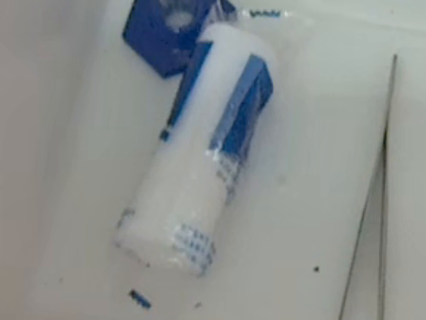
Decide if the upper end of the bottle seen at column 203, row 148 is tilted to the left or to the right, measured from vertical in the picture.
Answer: right
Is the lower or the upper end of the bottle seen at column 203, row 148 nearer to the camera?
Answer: lower
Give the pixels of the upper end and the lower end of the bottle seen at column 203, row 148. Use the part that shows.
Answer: column 249, row 27 and column 156, row 270
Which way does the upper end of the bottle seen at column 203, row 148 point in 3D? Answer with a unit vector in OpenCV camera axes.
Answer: x=0.35, y=-0.88, z=0.31
